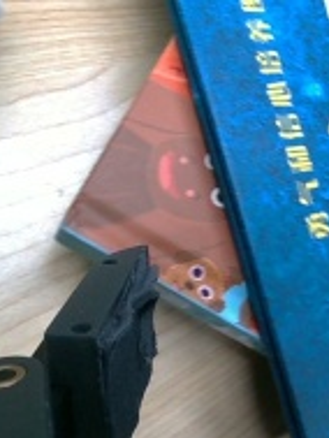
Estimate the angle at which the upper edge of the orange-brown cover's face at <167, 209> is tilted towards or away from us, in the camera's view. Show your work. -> Normal (right, down, forward): x=0.32, y=-0.29, z=-0.90
Result: away from us by 19 degrees
